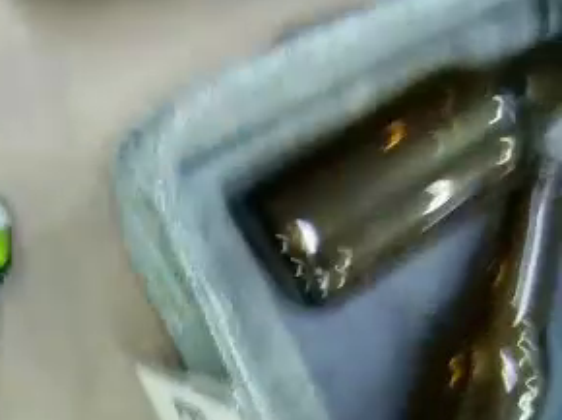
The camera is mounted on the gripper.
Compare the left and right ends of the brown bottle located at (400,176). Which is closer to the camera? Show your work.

Ends: right (523,84); left (271,268)
Axis, left to right (right, down, forward): x=0.80, y=-0.56, z=0.19
Result: the left end

